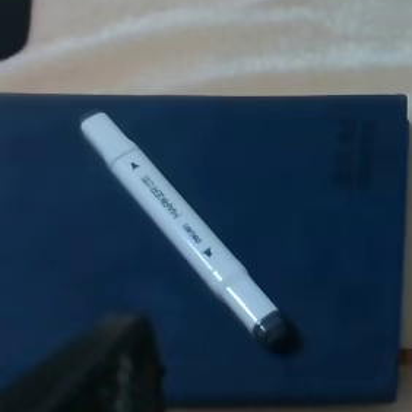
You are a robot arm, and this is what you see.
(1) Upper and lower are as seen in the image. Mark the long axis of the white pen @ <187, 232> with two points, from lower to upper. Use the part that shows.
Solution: <282, 343> and <86, 115>
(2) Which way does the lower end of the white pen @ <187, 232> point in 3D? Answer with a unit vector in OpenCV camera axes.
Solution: x=0.53, y=0.62, z=-0.57
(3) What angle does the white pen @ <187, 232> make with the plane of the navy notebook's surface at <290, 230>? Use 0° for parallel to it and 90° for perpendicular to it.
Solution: 1°
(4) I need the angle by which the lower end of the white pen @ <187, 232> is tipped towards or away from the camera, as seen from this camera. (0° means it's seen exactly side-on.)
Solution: towards the camera by 35°
